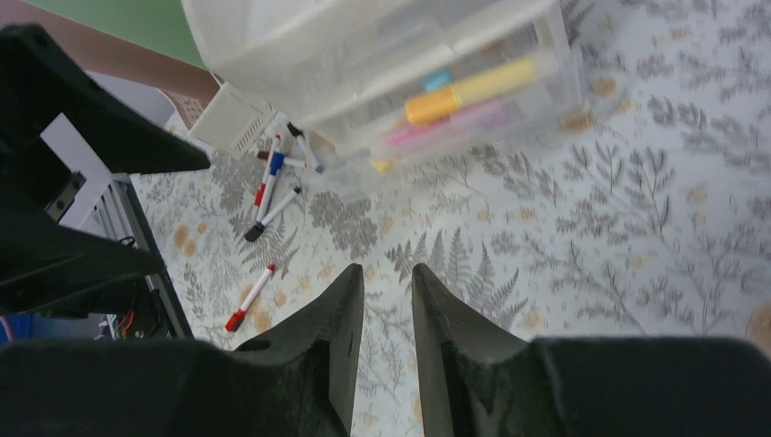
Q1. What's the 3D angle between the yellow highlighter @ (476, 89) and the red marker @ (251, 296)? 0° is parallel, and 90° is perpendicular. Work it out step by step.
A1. Ends: left (406, 117); right (554, 58)
Axis, right to left (right, down, forward): x=-0.92, y=0.32, z=0.22
Other ends: upper (273, 264); lower (228, 331)
Other axis, lower to upper: x=0.56, y=-0.83, z=-0.03
Result: 38°

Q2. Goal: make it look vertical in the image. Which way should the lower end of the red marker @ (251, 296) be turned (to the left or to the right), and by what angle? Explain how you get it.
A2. Ends: lower (228, 331); upper (273, 264)
Result: turn it 34° right

